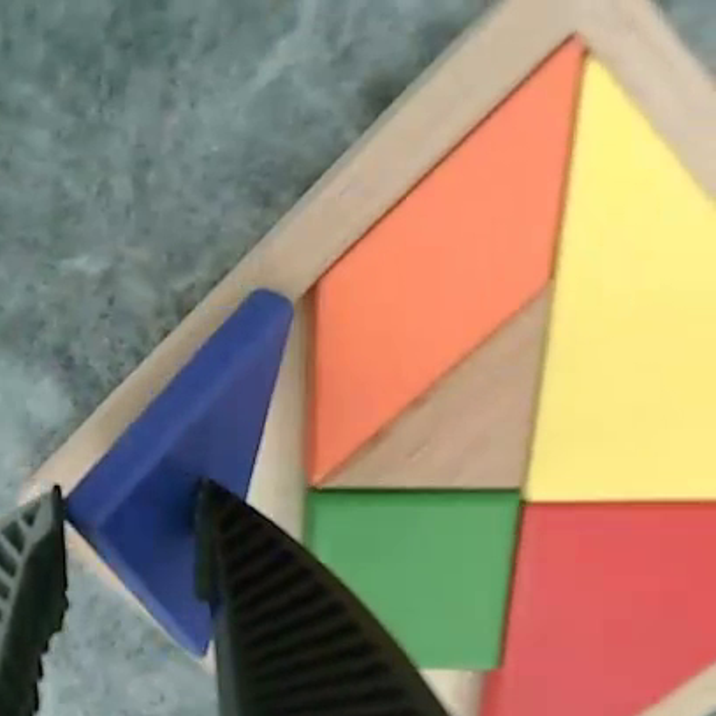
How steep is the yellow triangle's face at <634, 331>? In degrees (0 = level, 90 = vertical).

2°

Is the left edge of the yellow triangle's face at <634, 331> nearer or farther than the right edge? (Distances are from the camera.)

nearer

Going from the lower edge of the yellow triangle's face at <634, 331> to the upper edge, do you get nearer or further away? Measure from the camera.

nearer

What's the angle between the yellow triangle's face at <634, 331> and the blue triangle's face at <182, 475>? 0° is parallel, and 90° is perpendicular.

38°

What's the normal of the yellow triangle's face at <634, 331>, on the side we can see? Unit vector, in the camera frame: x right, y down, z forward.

(0.22, 0.28, -0.93)

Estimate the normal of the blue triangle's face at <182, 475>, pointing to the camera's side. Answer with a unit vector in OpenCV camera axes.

(0.76, 0.33, -0.56)

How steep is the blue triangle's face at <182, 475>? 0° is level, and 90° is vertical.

37°

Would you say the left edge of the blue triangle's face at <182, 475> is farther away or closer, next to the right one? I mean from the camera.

closer

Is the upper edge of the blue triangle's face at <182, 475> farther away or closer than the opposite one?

closer

